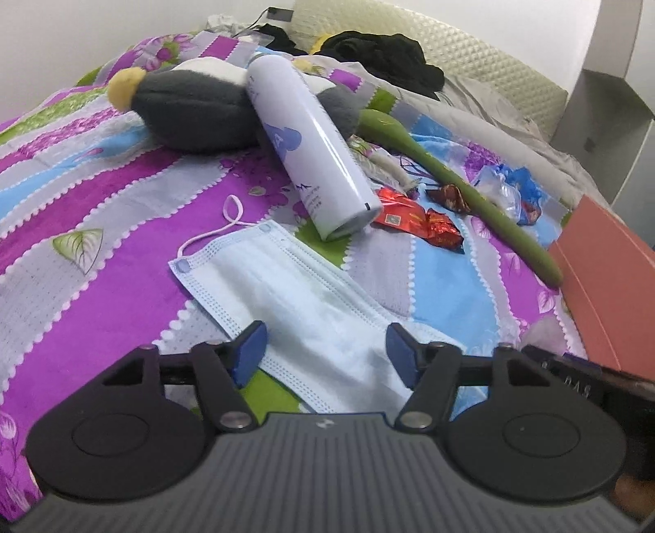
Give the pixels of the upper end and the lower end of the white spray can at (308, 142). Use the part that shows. (259, 55) and (355, 232)
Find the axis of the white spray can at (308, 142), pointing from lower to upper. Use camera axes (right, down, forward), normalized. x=-0.42, y=-0.89, z=0.14
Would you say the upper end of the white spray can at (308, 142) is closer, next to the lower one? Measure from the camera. no
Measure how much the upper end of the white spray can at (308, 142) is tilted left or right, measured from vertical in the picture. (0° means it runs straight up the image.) 28 degrees left
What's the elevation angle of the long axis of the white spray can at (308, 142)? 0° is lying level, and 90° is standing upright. 27 degrees
